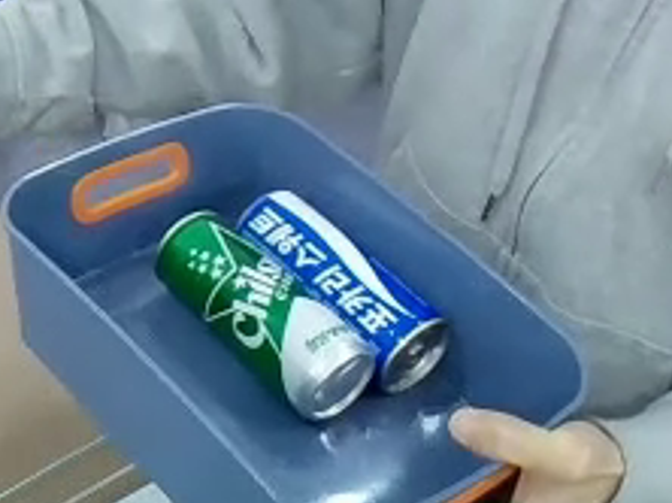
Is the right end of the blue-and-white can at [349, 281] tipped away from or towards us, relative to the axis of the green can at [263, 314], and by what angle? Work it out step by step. Ends: right [434, 368]; left [260, 196]
Axis, left to right (right, down, forward): (0.63, 0.62, -0.47)
Other ends: right [355, 399]; left [169, 231]
Other axis, left to right: (0.66, 0.57, -0.49)
Result: 2° away
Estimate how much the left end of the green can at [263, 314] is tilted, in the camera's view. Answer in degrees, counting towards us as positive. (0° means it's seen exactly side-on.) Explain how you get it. Ends: left [169, 231]; right [355, 399]
Axis, right to left (right, down, forward): (-0.66, -0.57, 0.49)
Result: -31
